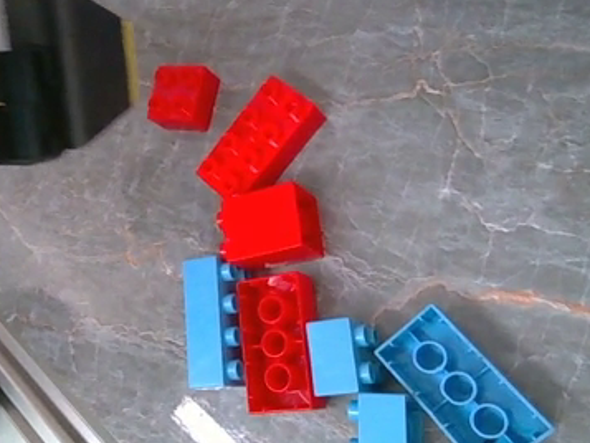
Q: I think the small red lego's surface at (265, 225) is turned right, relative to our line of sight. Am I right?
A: no
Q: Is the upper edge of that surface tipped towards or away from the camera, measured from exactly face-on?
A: away
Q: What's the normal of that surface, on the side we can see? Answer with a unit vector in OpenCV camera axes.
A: x=-0.37, y=-0.23, z=-0.90
